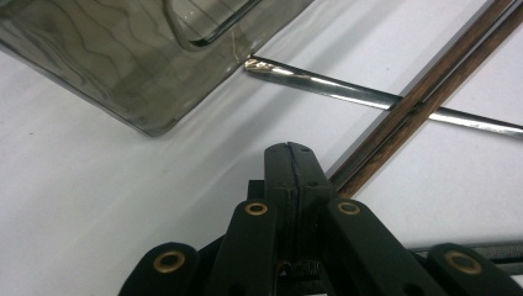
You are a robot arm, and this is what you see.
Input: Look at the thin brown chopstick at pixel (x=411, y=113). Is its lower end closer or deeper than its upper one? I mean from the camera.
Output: closer
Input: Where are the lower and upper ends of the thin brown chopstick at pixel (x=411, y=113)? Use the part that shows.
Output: (x=336, y=190) and (x=519, y=4)
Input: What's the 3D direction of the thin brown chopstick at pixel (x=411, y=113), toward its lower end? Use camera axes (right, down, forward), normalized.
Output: x=-0.72, y=0.68, z=-0.12
